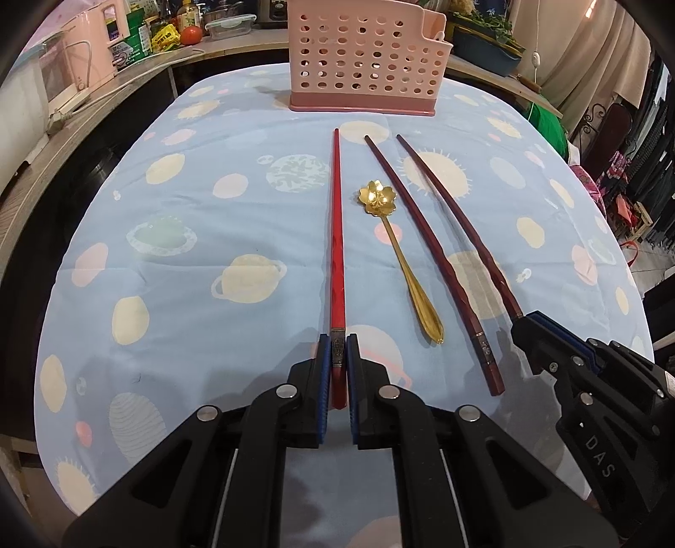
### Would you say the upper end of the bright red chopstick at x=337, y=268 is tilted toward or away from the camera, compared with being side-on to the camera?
away

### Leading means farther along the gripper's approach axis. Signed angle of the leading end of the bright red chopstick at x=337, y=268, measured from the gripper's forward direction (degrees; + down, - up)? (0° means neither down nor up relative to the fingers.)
-43

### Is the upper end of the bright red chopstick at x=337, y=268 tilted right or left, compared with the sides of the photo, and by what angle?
0°

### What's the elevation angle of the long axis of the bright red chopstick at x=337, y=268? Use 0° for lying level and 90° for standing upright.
2°

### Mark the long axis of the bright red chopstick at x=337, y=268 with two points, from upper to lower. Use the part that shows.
x=336, y=128 and x=338, y=408

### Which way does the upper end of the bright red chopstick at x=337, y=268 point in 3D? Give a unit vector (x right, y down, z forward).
(-0.01, -0.85, 0.52)

